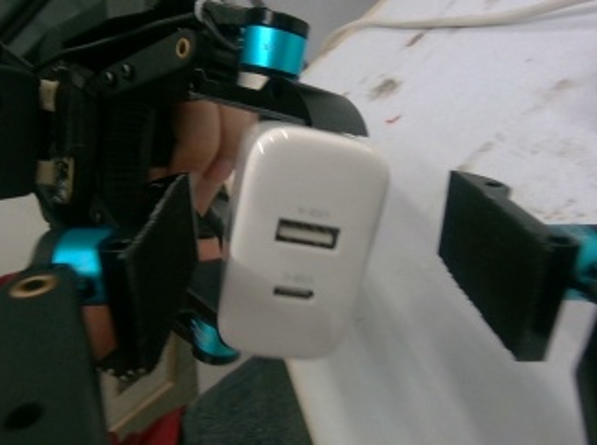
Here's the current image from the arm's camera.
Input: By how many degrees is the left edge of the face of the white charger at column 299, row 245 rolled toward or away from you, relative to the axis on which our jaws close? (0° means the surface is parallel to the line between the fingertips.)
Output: Toward by 2°.
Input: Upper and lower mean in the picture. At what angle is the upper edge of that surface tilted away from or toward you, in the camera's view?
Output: Toward by 21°.
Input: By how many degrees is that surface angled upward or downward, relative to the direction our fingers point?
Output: Up by 1°.
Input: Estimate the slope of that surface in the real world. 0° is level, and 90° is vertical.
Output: 73°.
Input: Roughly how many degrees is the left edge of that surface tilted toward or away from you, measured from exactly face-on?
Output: Toward by 4°.
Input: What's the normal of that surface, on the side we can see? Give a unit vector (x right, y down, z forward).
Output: x=0.06, y=0.30, z=-0.95
